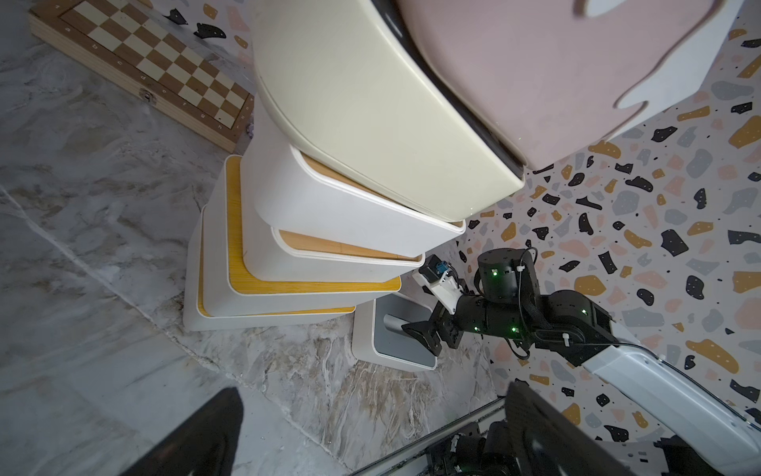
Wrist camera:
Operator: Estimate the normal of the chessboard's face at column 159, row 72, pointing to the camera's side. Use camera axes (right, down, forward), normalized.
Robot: (0.69, -0.37, -0.62)
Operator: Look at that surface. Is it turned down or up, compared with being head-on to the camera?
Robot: Up.
